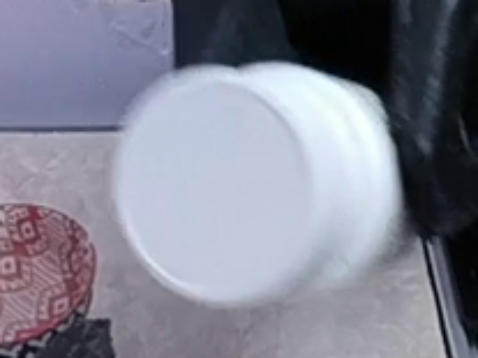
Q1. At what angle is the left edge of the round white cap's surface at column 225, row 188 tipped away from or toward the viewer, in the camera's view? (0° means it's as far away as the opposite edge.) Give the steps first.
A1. Normal (right, down, forward): (-0.35, 0.05, -0.94)
Result: 21 deg away from the viewer

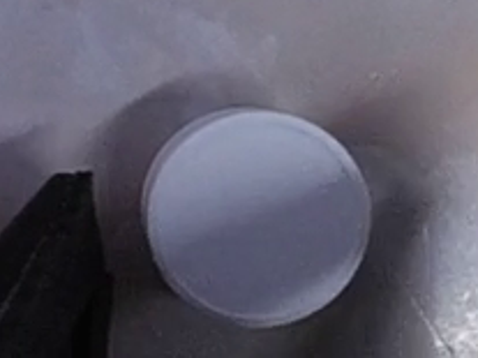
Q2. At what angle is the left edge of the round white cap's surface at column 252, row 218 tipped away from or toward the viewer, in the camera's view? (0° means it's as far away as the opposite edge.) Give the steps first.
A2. Normal (right, down, forward): (0.12, 0.06, -0.99)
Result: 8 deg toward the viewer

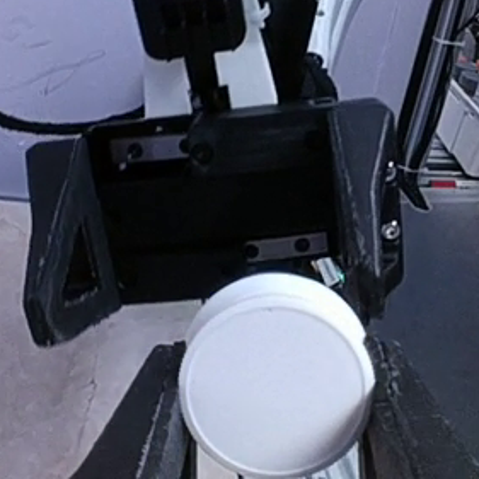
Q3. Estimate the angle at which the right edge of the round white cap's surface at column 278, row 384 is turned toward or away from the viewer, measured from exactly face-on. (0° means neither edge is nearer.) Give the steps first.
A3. Normal (right, down, forward): (-0.06, 0.05, -1.00)
Result: 0 deg

